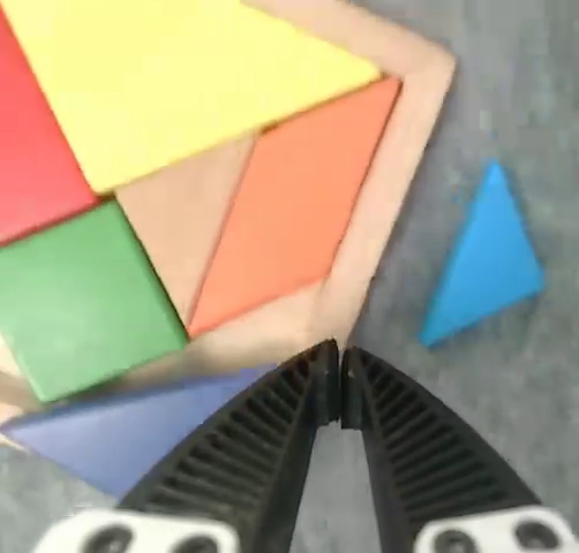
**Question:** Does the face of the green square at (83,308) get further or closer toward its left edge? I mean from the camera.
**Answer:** further

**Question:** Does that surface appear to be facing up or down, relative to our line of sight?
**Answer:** down

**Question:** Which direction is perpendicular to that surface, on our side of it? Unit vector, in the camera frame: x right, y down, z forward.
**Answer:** (-0.08, 0.13, -0.99)

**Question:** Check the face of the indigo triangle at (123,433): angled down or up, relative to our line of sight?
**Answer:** down

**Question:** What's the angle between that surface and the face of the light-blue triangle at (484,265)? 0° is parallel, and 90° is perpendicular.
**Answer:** 5 deg

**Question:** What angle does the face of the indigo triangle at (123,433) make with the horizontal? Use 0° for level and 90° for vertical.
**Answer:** 3 deg

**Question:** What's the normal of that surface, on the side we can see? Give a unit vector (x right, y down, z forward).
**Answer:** (-0.01, 0.13, -0.99)

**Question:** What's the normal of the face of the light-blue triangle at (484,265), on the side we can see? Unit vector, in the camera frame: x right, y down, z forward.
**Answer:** (-0.09, 0.15, -0.98)

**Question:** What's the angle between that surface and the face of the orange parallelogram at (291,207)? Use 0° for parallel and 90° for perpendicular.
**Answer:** 3 deg

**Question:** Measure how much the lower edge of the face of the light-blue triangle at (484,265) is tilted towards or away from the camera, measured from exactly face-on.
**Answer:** 8 deg away

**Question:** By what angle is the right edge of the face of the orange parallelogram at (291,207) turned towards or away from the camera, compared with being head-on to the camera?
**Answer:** 1 deg towards

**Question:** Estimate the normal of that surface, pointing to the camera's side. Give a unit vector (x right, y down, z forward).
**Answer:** (-0.03, 0.14, -0.99)

